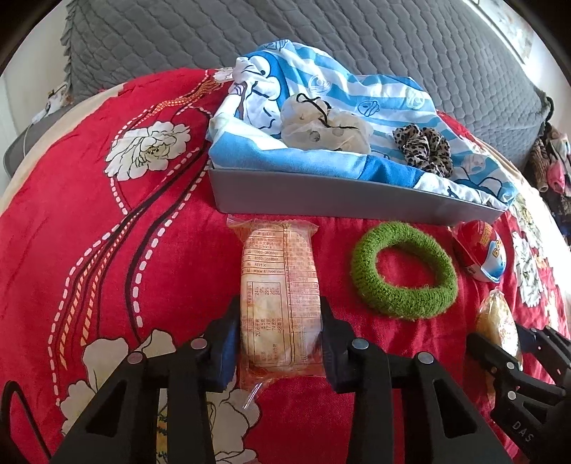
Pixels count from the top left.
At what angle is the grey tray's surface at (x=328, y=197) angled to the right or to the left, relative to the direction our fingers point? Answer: Right by 3°
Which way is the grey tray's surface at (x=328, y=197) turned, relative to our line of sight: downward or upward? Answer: Down
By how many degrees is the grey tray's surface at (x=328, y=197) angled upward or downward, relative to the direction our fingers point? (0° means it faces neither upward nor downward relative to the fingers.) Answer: Down by 42°
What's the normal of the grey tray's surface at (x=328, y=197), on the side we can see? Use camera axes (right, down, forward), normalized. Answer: (0.04, 0.81, -0.58)
